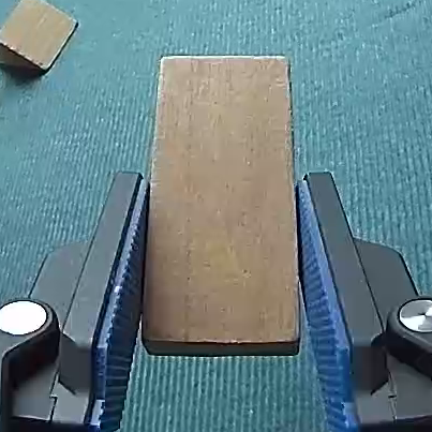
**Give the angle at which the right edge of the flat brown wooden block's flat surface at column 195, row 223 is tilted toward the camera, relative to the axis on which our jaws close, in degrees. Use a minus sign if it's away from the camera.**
0

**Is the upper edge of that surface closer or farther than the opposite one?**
Farther.

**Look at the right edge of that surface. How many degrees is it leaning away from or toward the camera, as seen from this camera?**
2 degrees toward.

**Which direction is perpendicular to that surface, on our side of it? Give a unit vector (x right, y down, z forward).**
x=-0.01, y=-0.36, z=-0.93

